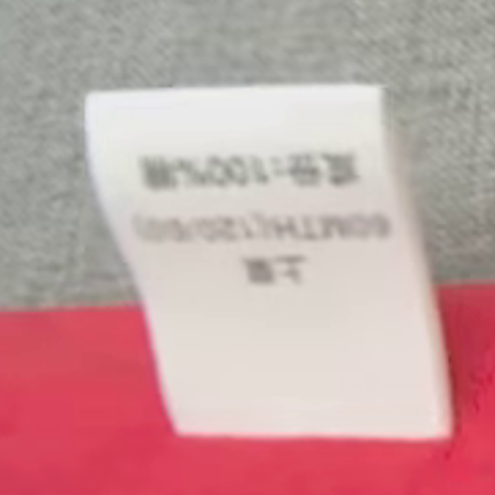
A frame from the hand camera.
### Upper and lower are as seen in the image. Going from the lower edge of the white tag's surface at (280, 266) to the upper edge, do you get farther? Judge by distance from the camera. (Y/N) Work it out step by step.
Normal (right, down, forward): (-0.42, 0.47, -0.77)
Result: N

